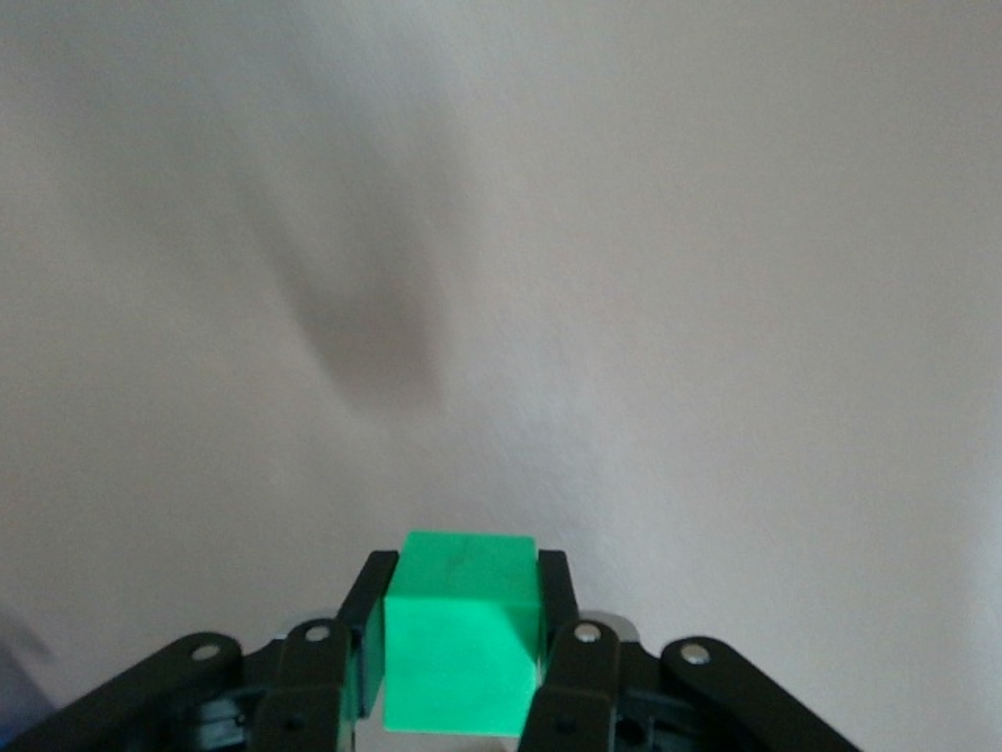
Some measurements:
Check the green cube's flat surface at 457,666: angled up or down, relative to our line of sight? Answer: down
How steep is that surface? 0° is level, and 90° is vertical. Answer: 13 degrees
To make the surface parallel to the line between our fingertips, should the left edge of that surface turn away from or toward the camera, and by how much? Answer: 0 degrees
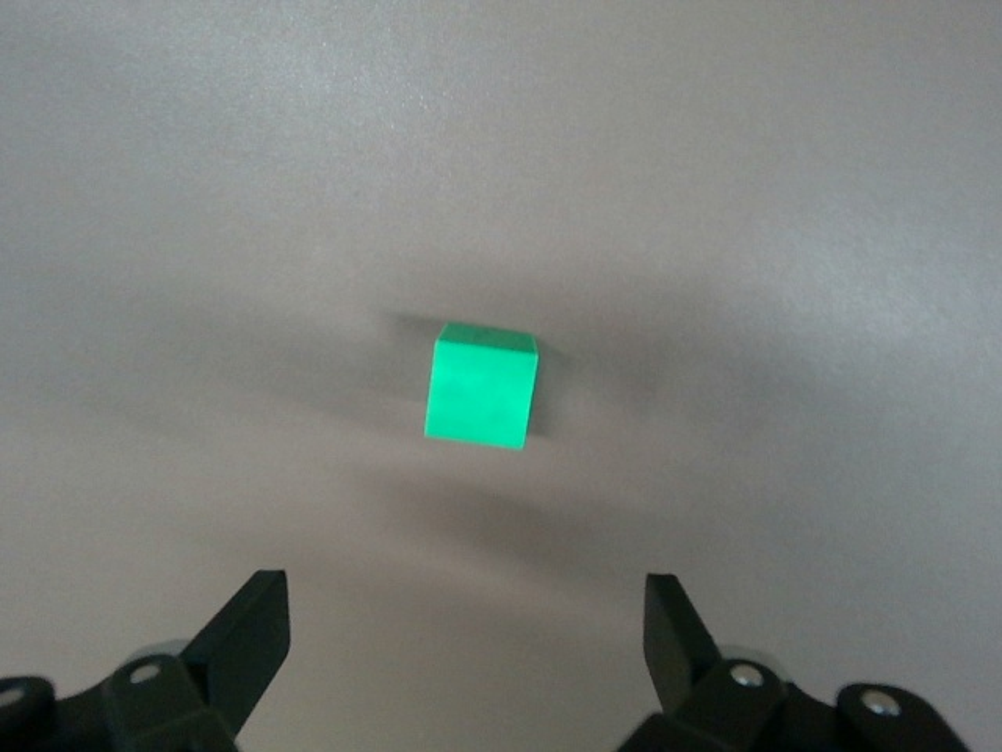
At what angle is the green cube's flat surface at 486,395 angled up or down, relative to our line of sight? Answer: 17 degrees down
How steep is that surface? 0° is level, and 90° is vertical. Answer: 1 degree
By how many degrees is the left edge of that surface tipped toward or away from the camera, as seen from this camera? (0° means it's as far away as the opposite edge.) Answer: 2 degrees away from the camera
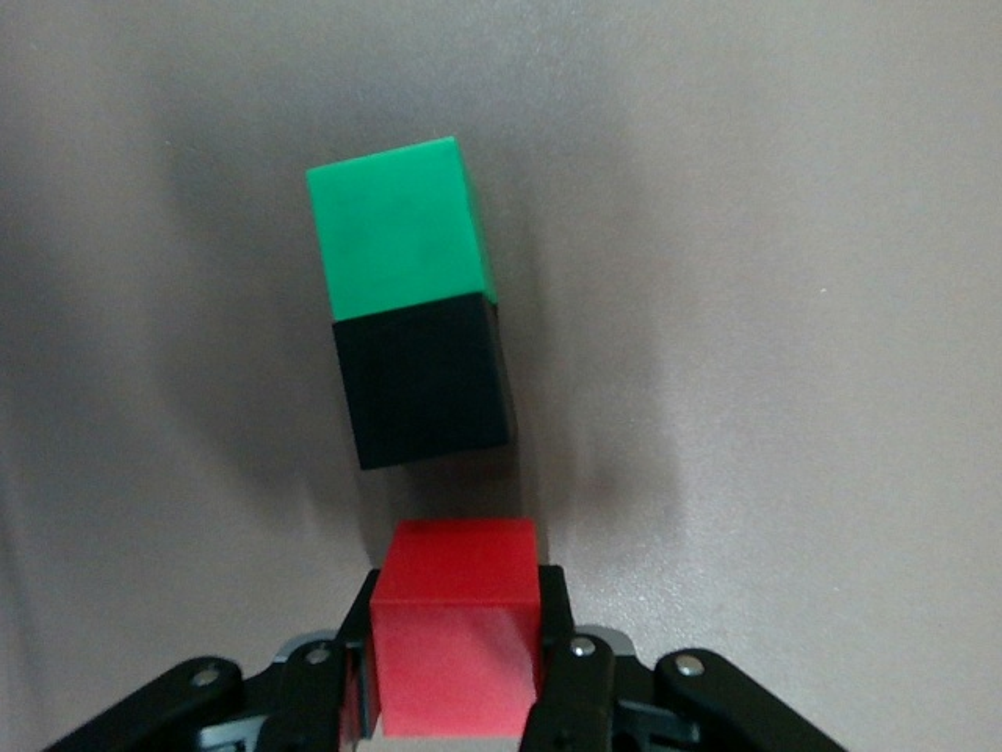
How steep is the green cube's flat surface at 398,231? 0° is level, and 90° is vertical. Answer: 5 degrees
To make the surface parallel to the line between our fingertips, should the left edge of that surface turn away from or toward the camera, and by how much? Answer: turn it 5 degrees toward the camera
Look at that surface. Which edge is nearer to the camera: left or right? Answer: the right edge
